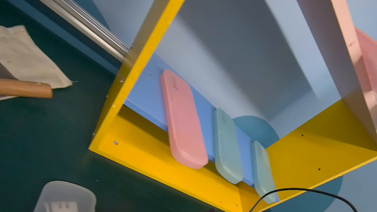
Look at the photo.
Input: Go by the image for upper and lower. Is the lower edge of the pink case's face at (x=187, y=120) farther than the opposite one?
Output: no
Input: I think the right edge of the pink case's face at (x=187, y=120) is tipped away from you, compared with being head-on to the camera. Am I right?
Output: yes
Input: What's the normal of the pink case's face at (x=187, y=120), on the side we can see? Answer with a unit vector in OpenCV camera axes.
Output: (0.62, -0.63, -0.46)
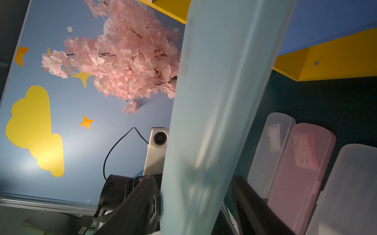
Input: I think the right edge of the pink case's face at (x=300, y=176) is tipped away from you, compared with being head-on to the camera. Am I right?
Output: no
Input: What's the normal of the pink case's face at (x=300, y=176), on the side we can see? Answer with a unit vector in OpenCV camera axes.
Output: (-0.91, -0.28, -0.30)
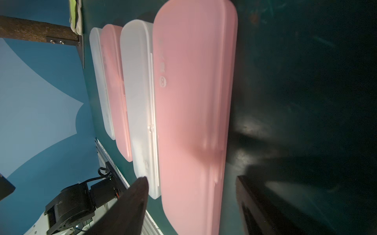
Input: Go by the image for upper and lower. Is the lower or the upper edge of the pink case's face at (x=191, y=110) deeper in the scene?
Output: the lower edge
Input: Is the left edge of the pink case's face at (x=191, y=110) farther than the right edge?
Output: yes
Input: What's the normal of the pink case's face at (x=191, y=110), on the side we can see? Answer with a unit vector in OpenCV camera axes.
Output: (-0.70, 0.22, -0.68)
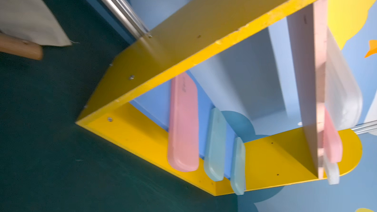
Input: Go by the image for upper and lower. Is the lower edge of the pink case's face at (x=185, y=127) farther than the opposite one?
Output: no
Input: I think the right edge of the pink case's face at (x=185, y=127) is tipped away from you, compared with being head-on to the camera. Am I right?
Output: yes
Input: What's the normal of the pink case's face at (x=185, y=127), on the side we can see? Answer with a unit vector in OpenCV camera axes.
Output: (0.78, -0.32, -0.54)
